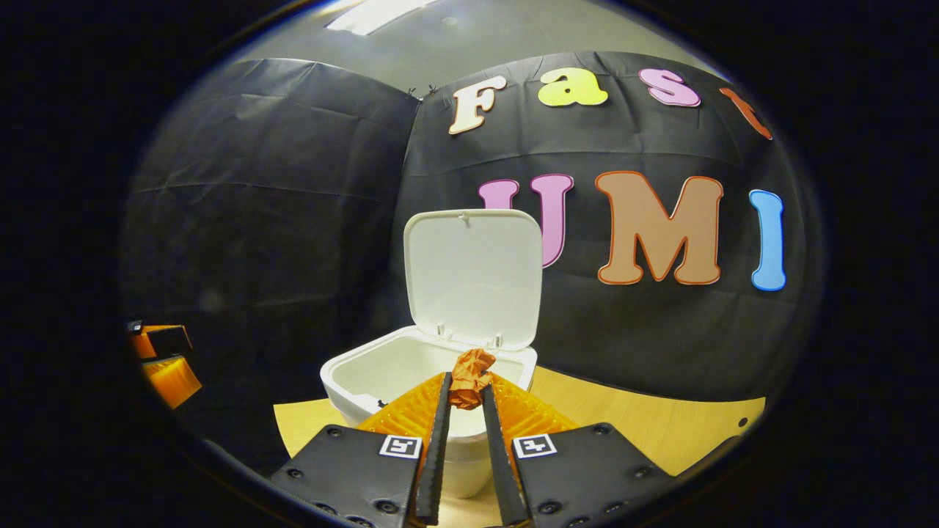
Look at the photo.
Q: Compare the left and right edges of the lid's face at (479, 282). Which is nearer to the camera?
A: right
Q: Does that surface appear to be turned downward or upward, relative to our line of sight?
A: down
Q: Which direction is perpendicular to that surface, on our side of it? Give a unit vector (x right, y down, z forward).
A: (-0.46, 0.15, -0.87)
